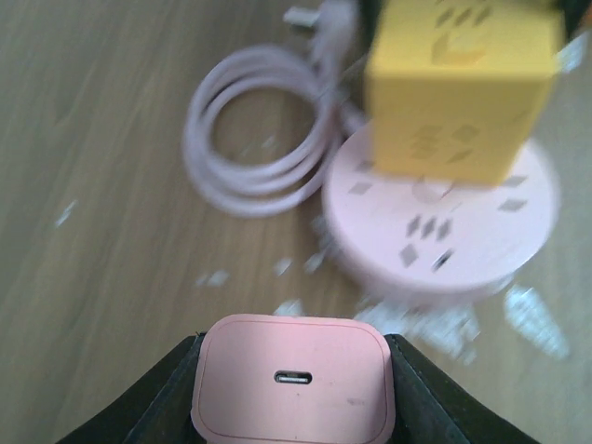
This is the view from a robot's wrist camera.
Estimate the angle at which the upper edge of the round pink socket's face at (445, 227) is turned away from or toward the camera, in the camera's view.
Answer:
26° away from the camera
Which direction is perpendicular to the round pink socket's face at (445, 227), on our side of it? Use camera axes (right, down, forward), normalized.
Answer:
[-0.19, -0.45, -0.87]
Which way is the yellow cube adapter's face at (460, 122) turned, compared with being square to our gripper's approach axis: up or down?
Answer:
down
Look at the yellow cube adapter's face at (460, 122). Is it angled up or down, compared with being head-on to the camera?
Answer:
down
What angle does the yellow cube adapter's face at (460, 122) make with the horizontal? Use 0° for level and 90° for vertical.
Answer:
77°
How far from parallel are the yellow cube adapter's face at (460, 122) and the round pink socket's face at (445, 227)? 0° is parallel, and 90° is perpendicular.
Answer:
87°
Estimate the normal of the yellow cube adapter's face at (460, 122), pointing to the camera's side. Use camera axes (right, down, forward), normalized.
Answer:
[-0.27, 0.86, -0.44]
